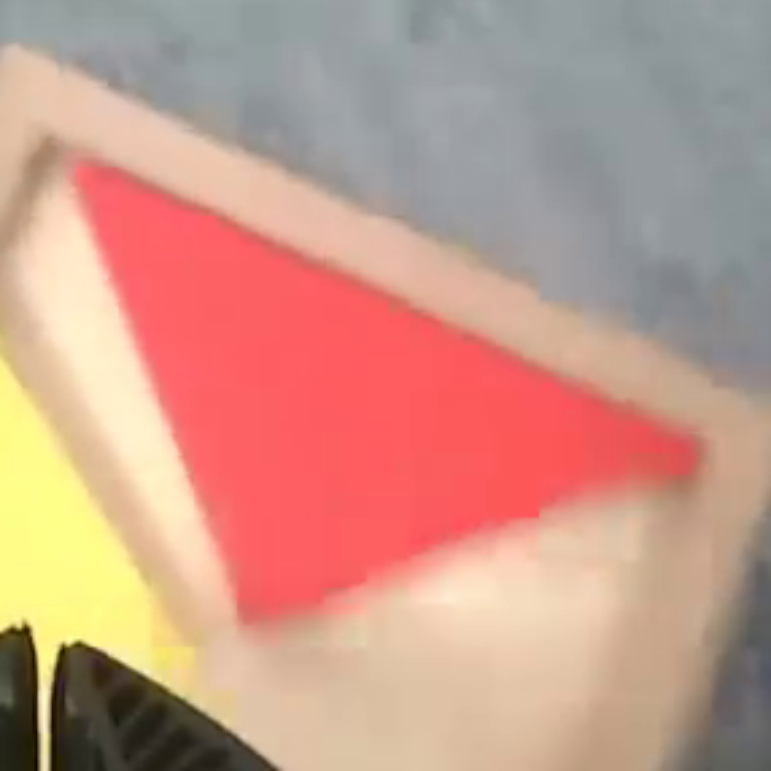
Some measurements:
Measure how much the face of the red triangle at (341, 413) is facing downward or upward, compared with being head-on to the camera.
up by 13 degrees
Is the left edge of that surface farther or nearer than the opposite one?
nearer
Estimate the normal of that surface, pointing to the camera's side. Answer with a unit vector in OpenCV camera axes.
[0.23, -0.25, -0.94]
